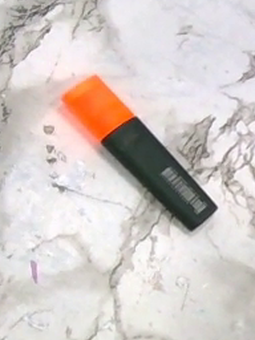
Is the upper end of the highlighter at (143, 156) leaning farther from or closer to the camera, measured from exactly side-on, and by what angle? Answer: farther from the camera by 7°
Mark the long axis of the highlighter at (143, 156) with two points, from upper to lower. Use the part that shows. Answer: (75, 85) and (205, 220)
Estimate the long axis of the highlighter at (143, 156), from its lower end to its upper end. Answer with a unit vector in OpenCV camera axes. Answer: x=-0.66, y=-0.74, z=0.13
